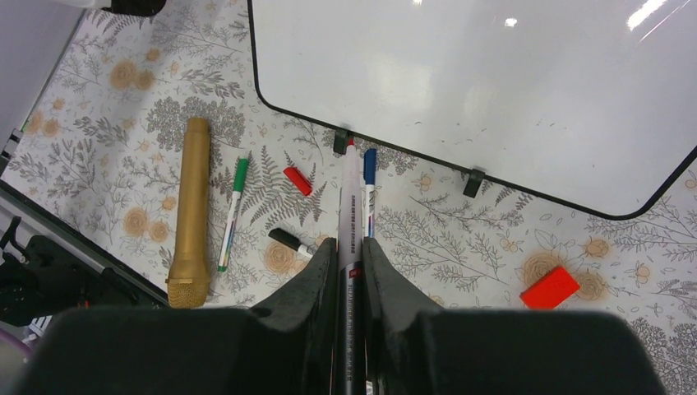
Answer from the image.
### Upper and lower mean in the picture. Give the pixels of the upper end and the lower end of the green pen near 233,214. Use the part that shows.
243,158 and 222,272

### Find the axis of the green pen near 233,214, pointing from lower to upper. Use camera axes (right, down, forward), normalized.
[0.16, -0.98, 0.10]

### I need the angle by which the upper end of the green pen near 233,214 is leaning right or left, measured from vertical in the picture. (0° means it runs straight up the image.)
11 degrees right

